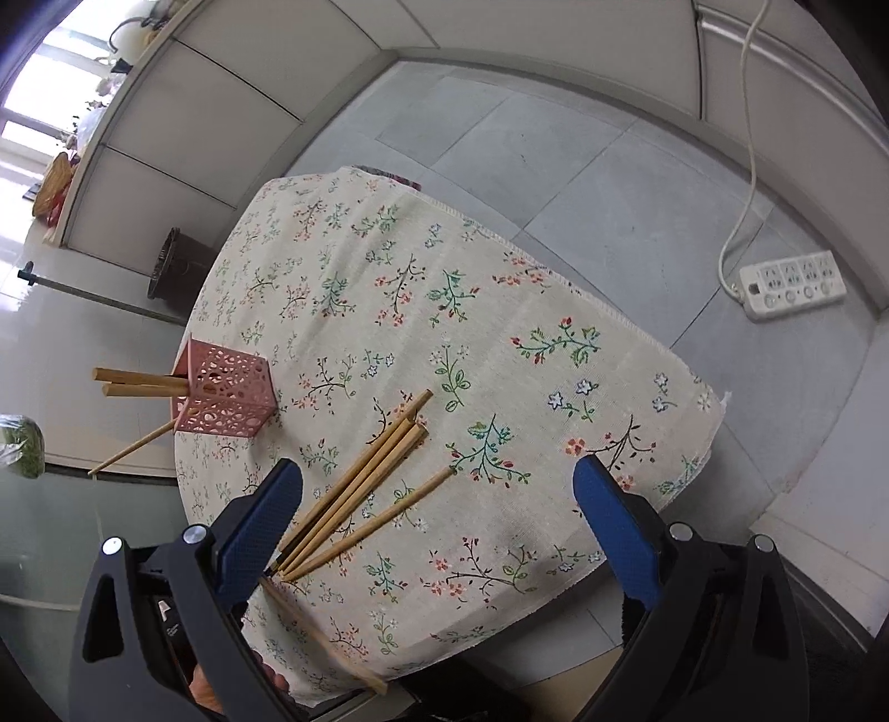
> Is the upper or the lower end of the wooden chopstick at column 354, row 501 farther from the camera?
The lower end
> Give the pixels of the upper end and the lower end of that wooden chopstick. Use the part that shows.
column 422, row 426 and column 285, row 574
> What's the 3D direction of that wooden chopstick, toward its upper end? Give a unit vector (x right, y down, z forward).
[0.64, -0.75, -0.15]
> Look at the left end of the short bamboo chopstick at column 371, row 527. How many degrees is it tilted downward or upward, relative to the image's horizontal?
34° downward
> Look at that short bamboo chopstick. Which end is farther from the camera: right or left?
The left end
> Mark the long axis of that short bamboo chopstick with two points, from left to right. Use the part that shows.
column 287, row 580 and column 453, row 468
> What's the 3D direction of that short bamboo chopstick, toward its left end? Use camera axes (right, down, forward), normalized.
[-0.71, 0.66, 0.25]
